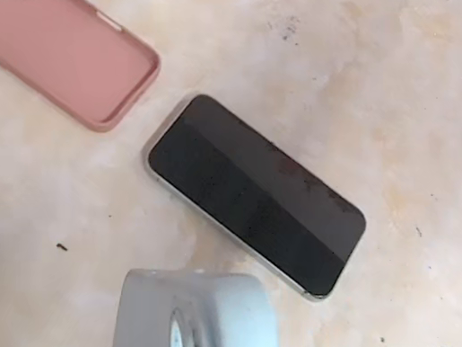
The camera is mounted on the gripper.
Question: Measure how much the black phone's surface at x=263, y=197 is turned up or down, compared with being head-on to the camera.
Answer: up by 24 degrees

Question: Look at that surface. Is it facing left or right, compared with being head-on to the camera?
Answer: right

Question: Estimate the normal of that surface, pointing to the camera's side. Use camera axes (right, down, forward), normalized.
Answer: (0.23, -0.42, -0.88)

